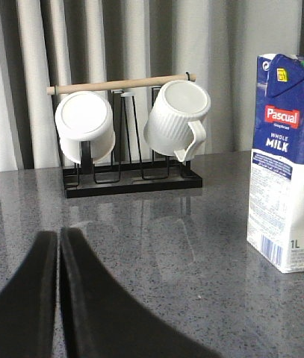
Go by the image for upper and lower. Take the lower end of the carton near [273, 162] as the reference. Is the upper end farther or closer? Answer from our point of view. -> closer
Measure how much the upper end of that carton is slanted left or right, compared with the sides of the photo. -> 2 degrees right
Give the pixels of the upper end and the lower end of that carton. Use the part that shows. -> [278, 53] and [269, 270]
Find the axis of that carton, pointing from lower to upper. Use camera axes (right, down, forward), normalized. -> [-0.02, -0.96, -0.27]
